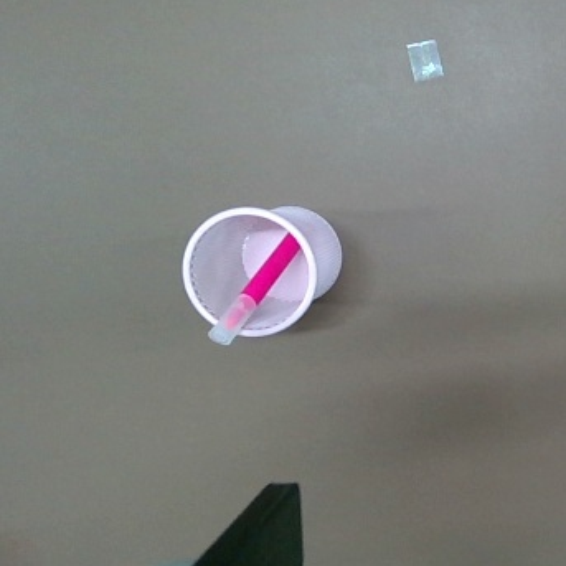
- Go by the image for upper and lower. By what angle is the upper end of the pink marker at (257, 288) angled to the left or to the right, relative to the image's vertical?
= Right by 38°
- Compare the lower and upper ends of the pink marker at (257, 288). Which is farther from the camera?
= Upper
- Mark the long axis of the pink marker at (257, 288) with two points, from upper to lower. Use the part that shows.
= (297, 238) and (216, 342)
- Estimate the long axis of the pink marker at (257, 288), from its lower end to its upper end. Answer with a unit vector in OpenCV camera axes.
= [0.53, -0.76, 0.38]
